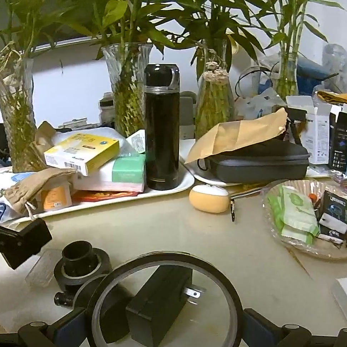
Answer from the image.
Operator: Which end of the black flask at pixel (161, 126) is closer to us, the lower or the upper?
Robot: Upper.
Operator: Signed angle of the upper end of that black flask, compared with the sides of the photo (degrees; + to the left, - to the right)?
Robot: 0
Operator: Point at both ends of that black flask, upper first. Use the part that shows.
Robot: (161, 64) and (161, 189)
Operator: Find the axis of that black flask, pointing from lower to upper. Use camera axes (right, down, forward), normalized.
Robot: [0.02, -0.92, -0.39]
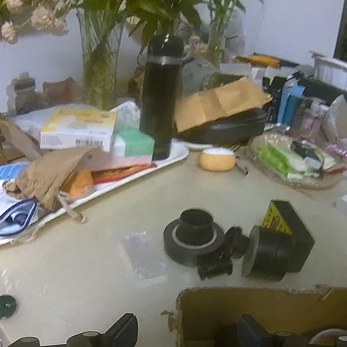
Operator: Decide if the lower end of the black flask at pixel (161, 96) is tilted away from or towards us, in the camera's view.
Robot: Away.
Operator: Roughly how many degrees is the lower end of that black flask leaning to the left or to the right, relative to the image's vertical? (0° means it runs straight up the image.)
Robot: 4 degrees left.
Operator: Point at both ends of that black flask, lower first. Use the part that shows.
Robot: (158, 159) and (166, 34)
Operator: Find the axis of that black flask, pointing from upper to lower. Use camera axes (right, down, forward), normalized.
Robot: [-0.06, 0.89, 0.45]
